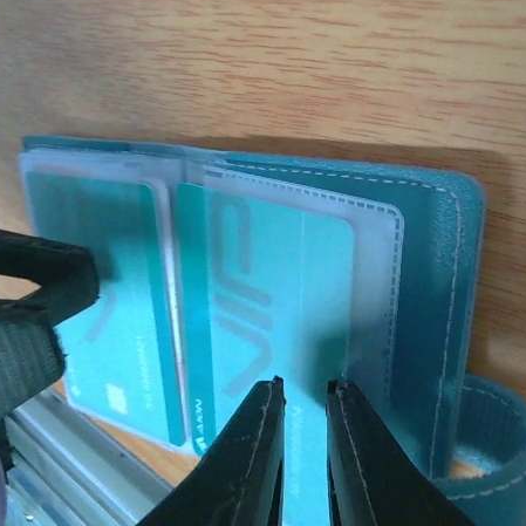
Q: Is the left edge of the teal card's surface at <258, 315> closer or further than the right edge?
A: further
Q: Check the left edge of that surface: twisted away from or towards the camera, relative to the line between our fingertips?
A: away
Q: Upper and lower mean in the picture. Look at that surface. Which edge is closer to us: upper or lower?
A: upper
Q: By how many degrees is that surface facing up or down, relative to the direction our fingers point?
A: 10 degrees up
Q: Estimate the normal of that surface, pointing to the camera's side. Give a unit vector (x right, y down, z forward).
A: [-0.63, 0.27, -0.73]
